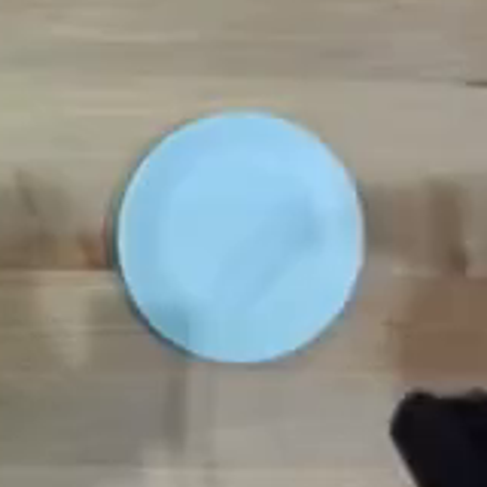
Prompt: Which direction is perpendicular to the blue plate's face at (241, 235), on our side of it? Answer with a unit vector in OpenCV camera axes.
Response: (0.34, -0.05, -0.94)

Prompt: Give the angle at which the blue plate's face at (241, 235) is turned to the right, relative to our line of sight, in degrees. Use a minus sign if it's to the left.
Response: 20

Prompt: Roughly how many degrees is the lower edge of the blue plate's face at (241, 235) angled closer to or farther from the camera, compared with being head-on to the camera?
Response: closer by 3°

